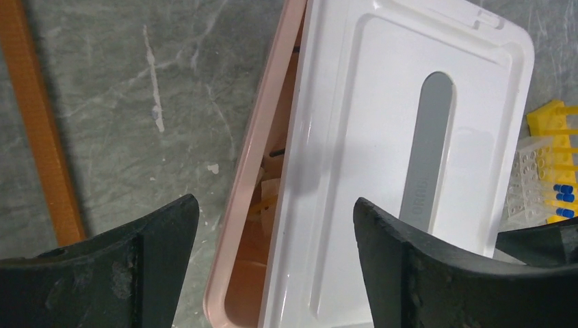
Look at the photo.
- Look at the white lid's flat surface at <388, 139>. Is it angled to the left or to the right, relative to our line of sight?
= right
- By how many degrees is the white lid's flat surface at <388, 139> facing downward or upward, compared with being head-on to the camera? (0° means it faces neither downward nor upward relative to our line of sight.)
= down by 2°
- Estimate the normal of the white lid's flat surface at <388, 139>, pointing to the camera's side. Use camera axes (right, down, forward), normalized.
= x=0.36, y=0.09, z=-0.93
